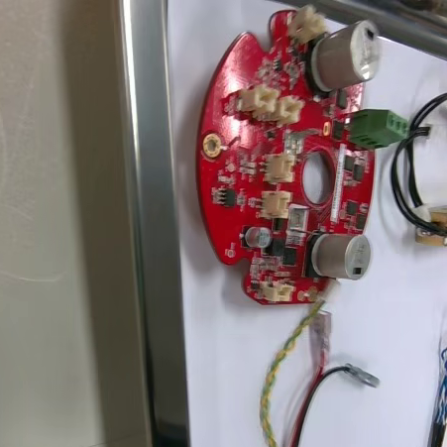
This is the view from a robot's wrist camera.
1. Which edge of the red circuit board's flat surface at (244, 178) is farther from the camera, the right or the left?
right
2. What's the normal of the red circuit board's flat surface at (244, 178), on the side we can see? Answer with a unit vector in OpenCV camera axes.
[0.59, -0.01, -0.81]
